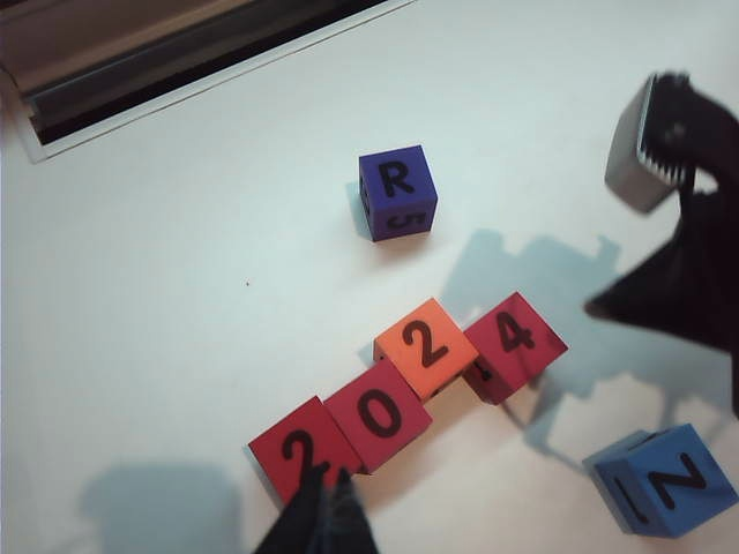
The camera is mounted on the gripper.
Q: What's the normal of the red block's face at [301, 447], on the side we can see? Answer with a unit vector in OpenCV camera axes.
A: (0.00, -0.40, -0.91)
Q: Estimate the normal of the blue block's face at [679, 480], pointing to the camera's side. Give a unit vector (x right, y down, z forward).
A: (-0.01, -0.42, -0.91)
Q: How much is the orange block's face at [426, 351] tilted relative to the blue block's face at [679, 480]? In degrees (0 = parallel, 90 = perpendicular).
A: 2°
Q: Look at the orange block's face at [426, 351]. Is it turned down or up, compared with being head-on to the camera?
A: Up
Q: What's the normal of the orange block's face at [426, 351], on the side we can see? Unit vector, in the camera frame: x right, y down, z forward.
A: (0.01, -0.39, -0.92)
